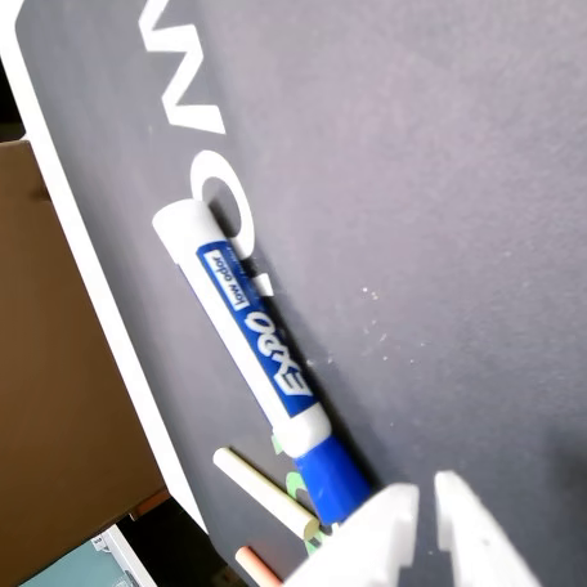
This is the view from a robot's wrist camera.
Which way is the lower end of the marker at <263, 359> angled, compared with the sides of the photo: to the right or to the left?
Right
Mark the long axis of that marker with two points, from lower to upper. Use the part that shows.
<350, 514> and <175, 203>
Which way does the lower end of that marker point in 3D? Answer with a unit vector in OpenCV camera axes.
x=0.48, y=0.86, z=-0.19
